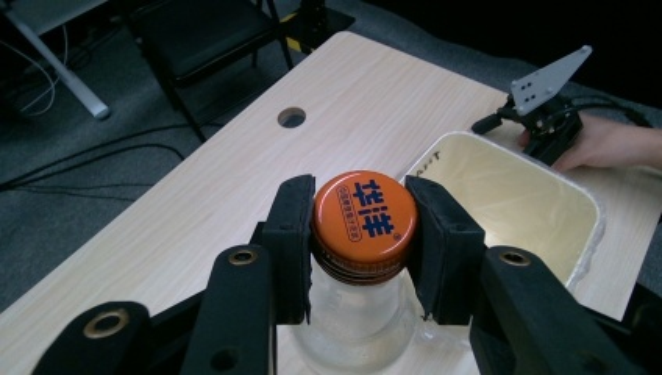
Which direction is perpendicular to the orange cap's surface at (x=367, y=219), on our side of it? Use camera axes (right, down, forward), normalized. [-0.01, -0.57, -0.82]
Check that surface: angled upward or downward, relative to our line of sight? up
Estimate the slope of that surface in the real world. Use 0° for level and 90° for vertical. 5 degrees
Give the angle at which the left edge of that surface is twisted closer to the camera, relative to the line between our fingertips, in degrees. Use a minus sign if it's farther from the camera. -1
